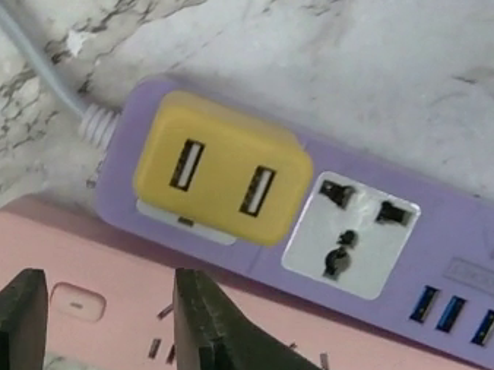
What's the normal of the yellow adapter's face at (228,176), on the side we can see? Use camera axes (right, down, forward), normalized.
(0.12, 0.30, -0.95)
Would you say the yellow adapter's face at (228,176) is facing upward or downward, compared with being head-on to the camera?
Down.
